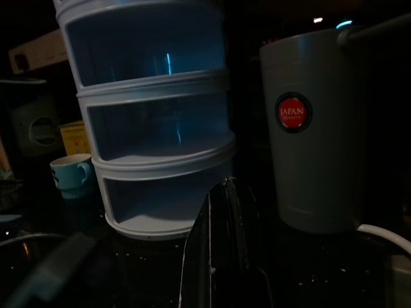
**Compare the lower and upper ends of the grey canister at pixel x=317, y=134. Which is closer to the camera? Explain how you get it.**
Ends: upper x=312, y=32; lower x=322, y=233
Axis, lower to upper (right, down, forward): [-0.17, -0.94, -0.29]
Result: Upper

